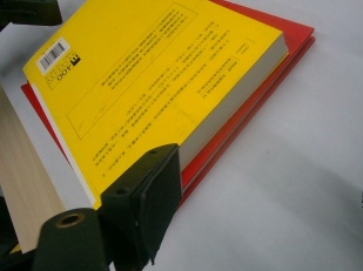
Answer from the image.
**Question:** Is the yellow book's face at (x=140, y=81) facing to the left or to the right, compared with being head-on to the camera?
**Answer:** left

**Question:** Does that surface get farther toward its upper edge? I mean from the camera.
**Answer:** yes

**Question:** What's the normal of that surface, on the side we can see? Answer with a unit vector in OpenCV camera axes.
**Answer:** x=-0.56, y=-0.39, z=-0.74

